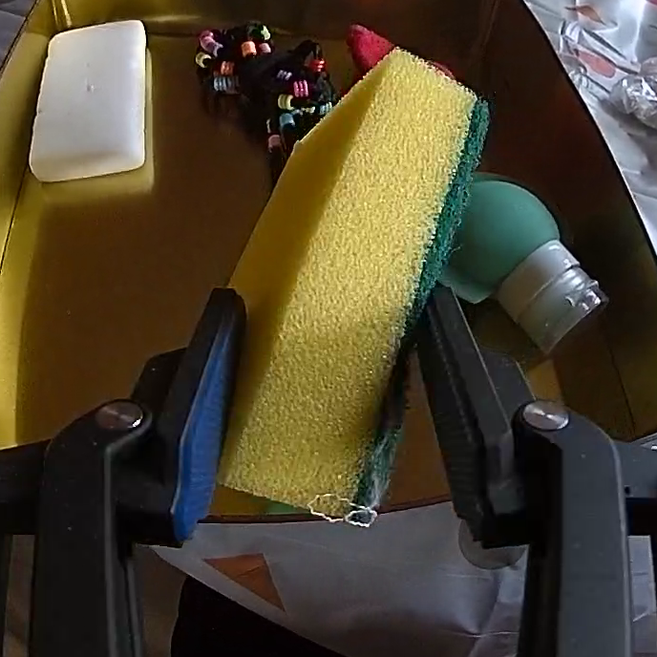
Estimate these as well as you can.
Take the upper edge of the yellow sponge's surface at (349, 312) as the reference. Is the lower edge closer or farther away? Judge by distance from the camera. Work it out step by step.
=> Normal (right, down, forward): (0.34, -0.12, -0.93)
Result: closer
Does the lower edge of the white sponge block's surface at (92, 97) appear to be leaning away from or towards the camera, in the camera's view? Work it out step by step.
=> Normal (right, down, forward): (0.06, -0.33, -0.94)
Result: towards
